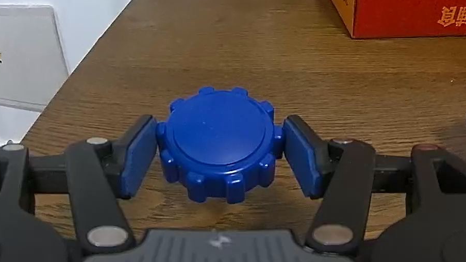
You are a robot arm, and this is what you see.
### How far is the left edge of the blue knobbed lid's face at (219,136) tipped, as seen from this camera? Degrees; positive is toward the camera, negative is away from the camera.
-5

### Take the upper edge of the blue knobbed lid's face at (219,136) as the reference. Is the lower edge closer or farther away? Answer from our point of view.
closer

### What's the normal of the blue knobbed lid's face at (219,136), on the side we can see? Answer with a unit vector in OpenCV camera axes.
[-0.05, -0.59, -0.80]

